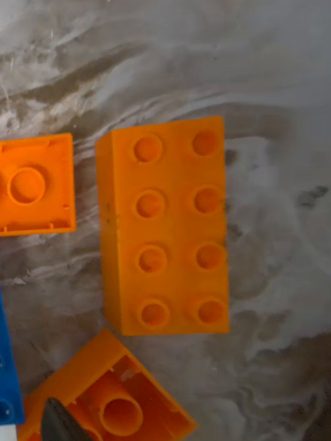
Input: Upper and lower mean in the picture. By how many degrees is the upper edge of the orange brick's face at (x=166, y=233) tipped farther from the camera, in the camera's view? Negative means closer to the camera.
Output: -5
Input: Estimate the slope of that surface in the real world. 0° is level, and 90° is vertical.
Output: 2°
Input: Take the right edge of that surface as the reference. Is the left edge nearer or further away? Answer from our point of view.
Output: nearer
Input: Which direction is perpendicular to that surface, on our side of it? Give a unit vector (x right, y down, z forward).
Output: [0.41, 0.04, -0.91]
